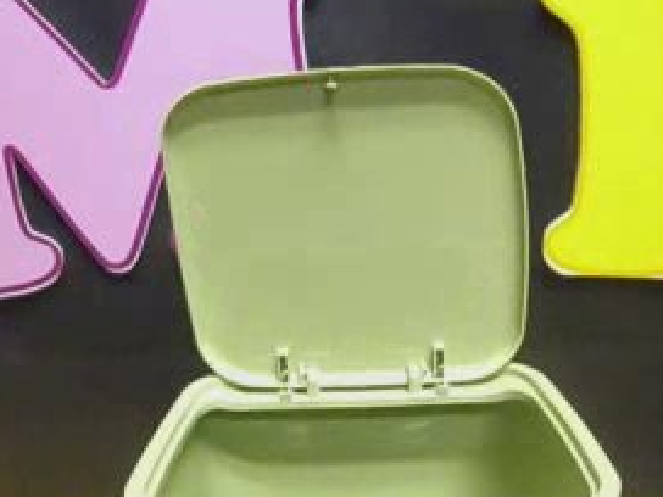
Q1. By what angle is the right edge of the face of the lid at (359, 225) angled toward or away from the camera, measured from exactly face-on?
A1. 0 degrees.

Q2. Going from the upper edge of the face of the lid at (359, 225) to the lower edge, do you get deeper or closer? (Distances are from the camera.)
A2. Deeper.

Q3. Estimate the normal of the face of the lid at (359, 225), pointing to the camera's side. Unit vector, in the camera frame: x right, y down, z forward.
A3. (-0.03, 0.24, -0.97)

